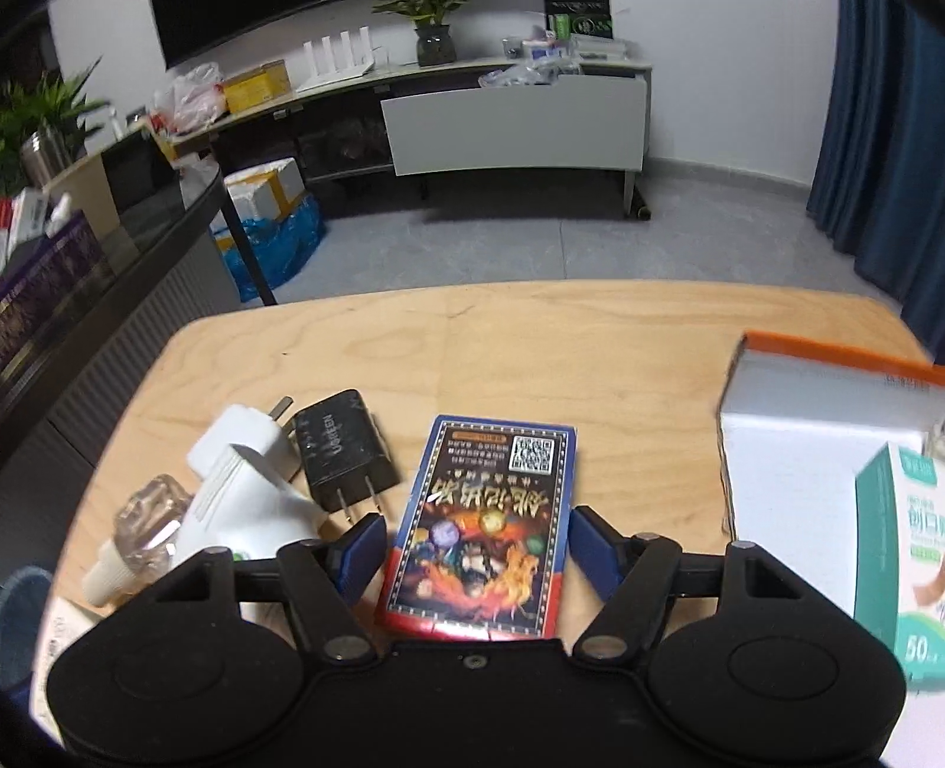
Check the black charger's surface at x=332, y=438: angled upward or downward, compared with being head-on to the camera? Upward
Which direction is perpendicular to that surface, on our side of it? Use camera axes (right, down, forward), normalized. (-0.08, -0.69, -0.72)
